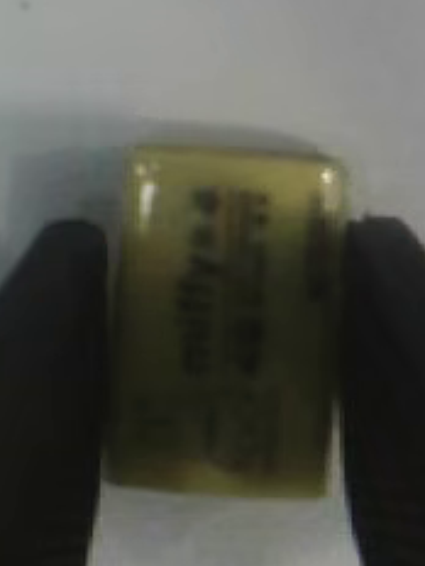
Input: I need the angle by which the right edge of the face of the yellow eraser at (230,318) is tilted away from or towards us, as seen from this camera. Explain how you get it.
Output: Normal (right, down, forward): x=-0.04, y=0.20, z=-0.98
Result: Towards by 1°
